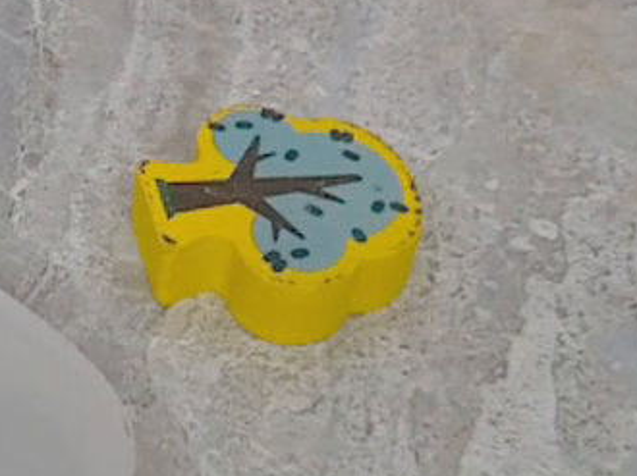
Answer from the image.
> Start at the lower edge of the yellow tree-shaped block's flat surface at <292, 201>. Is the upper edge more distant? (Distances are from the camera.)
Yes
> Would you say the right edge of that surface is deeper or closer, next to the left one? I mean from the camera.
Deeper
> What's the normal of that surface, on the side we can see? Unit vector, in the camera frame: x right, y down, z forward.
(0.13, -0.75, -0.65)
